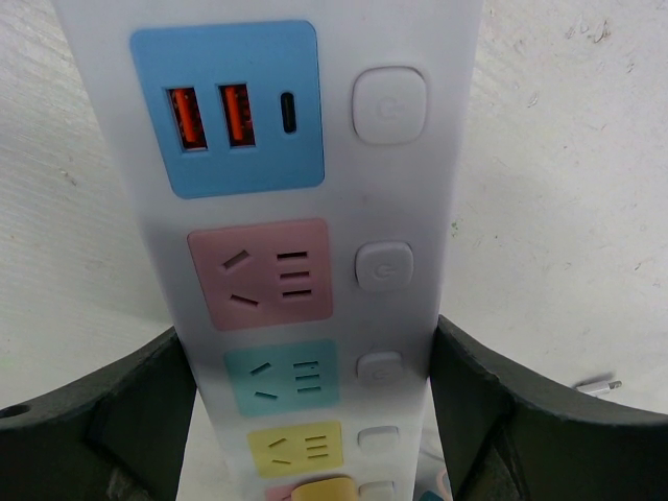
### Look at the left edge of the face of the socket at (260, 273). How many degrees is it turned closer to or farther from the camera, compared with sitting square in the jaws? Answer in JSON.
{"direction": "closer", "degrees": 6}

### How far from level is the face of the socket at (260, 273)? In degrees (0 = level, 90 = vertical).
1°

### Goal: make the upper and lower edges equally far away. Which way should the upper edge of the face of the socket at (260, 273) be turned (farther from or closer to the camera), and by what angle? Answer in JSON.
{"turn": "farther", "degrees": 36}

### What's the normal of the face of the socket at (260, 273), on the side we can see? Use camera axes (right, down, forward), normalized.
[0.10, 0.54, -0.84]

